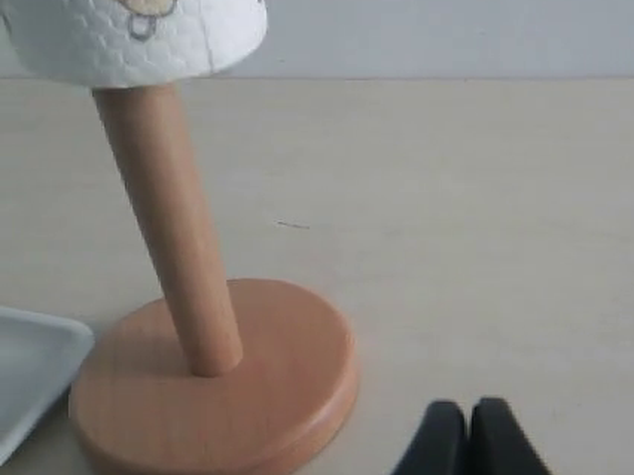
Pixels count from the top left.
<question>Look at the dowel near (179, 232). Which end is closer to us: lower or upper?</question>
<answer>upper</answer>
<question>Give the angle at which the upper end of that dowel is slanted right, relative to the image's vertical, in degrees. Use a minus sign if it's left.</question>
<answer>-18</answer>
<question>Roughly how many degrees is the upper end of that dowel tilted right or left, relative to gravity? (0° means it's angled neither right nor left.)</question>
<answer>left by 1 degree</answer>
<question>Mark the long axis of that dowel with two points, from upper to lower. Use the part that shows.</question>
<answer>(130, 83) and (224, 373)</answer>
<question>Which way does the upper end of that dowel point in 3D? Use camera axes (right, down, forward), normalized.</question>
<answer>[-0.14, -0.80, -0.58]</answer>
